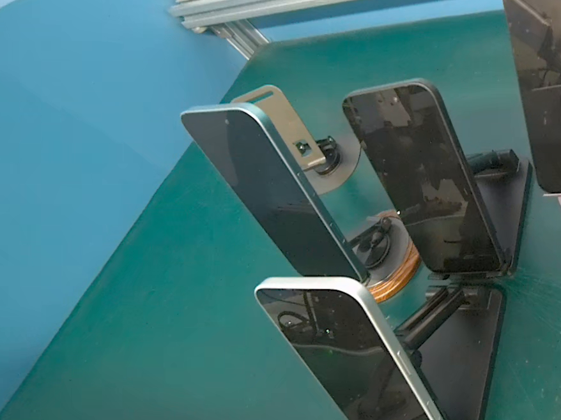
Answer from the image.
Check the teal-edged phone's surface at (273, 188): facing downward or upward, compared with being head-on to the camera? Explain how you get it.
Normal (right, down, forward): x=-0.63, y=0.60, z=-0.49
Result: downward

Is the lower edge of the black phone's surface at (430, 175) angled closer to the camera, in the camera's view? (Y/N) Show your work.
Normal (right, down, forward): x=-0.56, y=0.59, z=-0.58
Result: N

